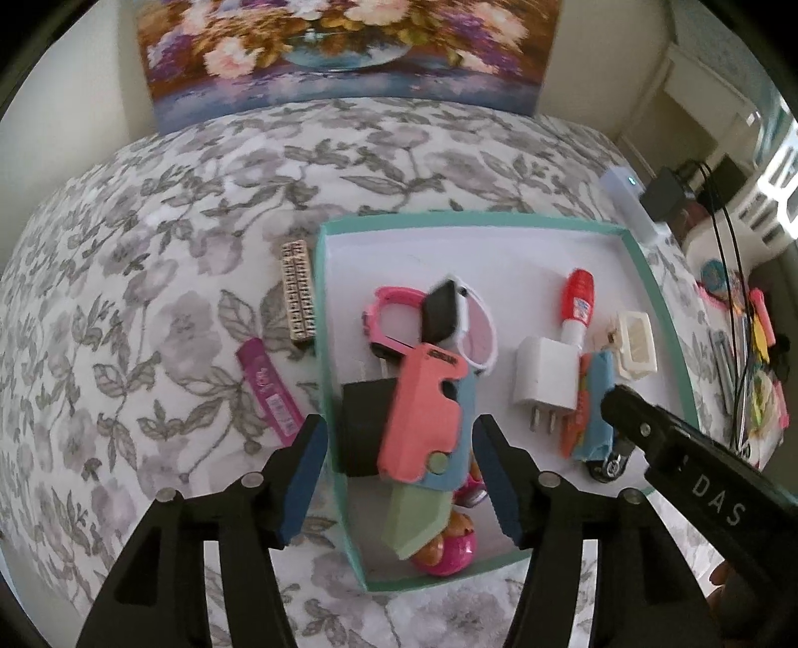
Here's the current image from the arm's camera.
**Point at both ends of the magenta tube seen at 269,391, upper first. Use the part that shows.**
245,341 and 296,440

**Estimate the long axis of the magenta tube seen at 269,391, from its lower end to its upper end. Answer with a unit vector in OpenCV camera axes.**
[-0.56, -0.78, 0.29]

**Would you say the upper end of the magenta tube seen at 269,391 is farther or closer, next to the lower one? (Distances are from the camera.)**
farther

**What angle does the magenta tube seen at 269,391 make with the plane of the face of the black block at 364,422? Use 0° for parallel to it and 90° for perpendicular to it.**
2°

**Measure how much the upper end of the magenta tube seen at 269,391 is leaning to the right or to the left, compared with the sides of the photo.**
left by 27°

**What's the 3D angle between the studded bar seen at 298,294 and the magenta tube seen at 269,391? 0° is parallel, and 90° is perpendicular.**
21°

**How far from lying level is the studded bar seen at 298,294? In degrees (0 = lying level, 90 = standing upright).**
0°

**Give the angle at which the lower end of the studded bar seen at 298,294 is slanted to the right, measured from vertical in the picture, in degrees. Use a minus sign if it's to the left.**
5

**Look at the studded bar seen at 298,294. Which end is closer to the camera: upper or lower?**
lower

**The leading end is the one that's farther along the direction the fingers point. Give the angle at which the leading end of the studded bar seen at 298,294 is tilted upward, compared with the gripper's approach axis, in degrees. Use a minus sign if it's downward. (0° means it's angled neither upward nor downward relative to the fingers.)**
55

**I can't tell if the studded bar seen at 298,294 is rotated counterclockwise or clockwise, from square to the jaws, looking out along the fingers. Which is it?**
CCW

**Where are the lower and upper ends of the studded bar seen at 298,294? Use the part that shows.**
304,349 and 294,239

